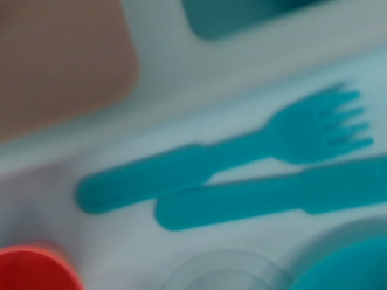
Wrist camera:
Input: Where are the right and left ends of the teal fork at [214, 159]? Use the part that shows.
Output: [366, 114] and [76, 201]
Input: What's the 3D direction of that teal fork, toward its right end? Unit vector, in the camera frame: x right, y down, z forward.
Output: (0.95, -0.29, 0.14)
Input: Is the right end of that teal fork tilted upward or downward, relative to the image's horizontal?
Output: up
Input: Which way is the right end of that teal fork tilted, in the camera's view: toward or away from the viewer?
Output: away
